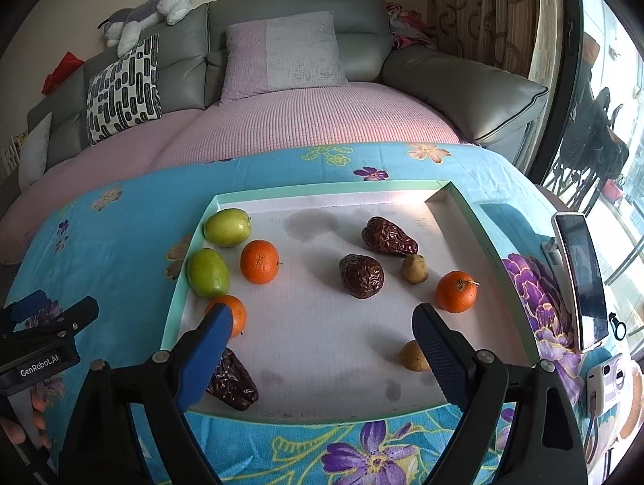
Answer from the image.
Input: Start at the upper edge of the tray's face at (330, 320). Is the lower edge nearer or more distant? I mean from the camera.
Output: nearer
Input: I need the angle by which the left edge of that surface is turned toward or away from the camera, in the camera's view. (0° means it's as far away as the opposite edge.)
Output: 1° away
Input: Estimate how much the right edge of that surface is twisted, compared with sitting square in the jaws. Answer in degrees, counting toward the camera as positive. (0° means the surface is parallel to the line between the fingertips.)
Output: 3
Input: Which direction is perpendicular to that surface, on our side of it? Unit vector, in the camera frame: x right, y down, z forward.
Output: (-0.04, -0.66, -0.75)
